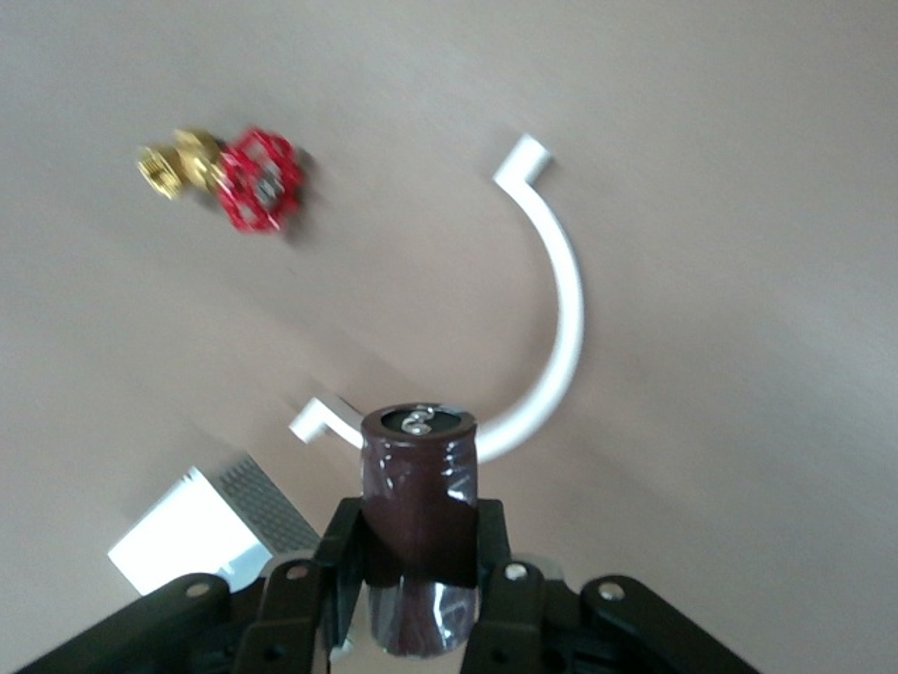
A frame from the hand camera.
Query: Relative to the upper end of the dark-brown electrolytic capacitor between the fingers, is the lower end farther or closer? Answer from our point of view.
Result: farther
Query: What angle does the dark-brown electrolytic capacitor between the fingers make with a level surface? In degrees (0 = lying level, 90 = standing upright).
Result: 5°
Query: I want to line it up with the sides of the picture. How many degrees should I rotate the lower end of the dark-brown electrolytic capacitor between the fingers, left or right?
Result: turn it right by 1°
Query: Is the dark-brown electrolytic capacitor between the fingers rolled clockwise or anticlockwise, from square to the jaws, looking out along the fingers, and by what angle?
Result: clockwise by 2°
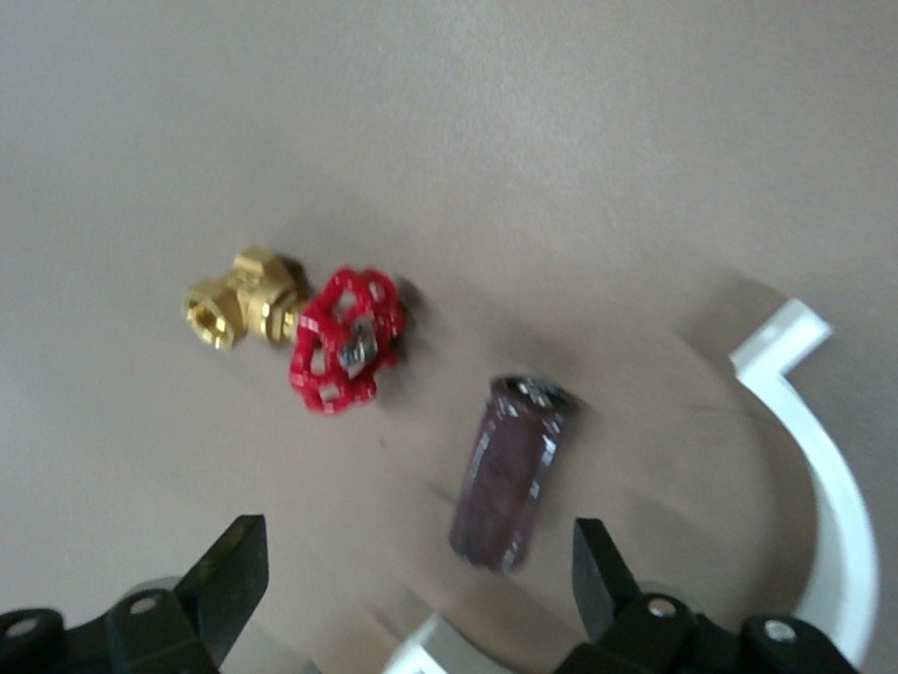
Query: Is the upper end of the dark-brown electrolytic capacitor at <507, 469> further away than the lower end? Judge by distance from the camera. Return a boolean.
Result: false
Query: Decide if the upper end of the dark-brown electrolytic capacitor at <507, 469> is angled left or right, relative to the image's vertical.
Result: right
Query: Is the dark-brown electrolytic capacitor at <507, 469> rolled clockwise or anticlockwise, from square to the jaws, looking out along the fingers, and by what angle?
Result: clockwise by 17°
